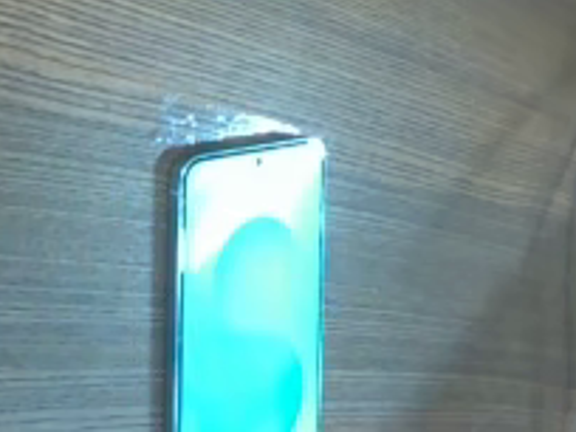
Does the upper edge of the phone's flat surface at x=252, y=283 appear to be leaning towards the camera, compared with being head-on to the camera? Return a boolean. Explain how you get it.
Normal (right, down, forward): x=0.65, y=0.20, z=-0.73
Result: true
